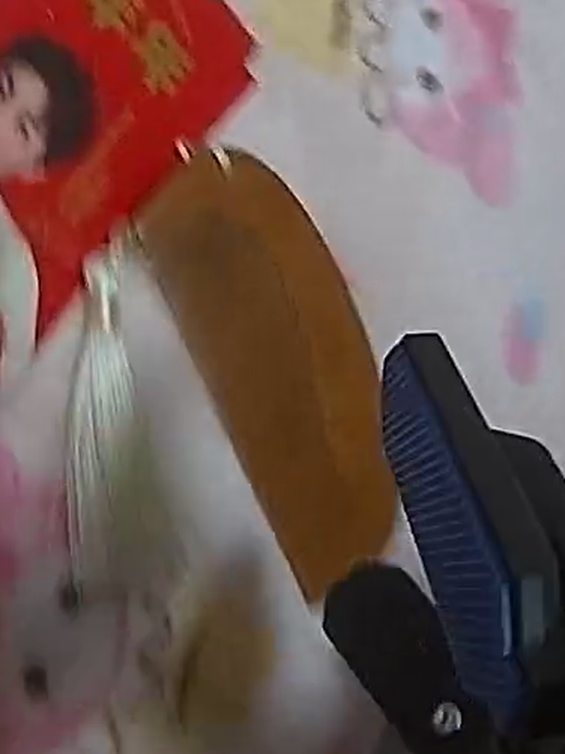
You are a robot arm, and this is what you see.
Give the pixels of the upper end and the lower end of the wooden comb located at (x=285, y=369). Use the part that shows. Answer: (x=208, y=149) and (x=361, y=588)
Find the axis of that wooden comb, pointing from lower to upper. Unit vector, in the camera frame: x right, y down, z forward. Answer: (-0.31, -0.88, -0.35)
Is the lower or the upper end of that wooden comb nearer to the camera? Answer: The upper end.
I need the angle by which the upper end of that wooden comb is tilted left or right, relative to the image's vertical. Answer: 19° left.
